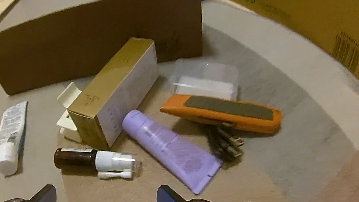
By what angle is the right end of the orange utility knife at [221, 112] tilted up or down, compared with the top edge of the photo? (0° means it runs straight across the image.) Down by 10 degrees
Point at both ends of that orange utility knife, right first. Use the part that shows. [281, 123] and [161, 102]
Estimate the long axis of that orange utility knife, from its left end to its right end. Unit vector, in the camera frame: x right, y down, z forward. (0.99, 0.14, 0.07)
